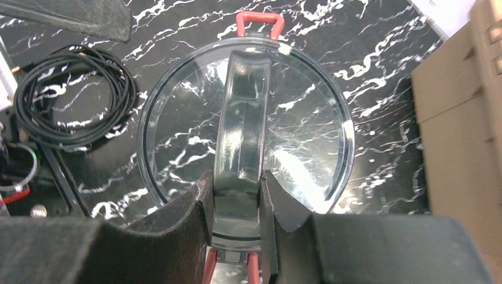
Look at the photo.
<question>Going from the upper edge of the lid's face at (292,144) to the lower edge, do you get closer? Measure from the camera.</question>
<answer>Yes</answer>
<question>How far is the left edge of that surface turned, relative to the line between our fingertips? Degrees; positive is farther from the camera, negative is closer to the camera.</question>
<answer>3</answer>
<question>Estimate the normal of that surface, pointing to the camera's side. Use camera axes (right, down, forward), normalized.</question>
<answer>x=-0.03, y=-0.23, z=-0.97</answer>
